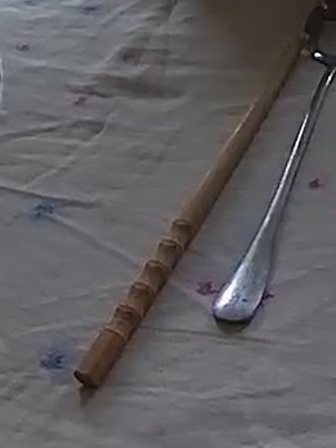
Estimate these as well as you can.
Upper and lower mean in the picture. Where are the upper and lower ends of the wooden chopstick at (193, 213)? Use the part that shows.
(303, 35) and (81, 385)

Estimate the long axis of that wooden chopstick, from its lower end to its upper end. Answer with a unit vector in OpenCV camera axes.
x=0.43, y=-0.67, z=0.61

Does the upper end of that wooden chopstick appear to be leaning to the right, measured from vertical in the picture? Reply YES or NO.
YES

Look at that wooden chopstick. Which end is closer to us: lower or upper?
Lower.

